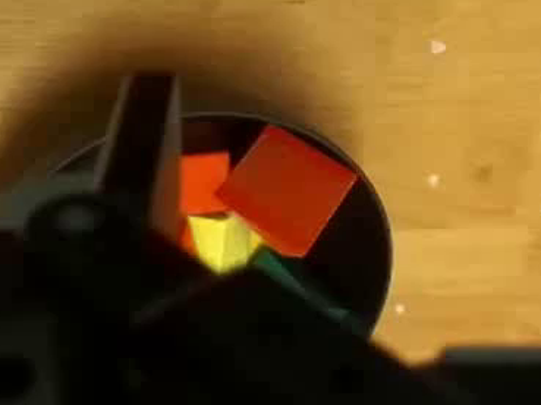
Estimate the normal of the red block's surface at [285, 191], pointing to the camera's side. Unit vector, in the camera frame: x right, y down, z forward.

x=-0.12, y=-0.36, z=-0.93

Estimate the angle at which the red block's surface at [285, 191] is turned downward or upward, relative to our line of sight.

upward by 22 deg

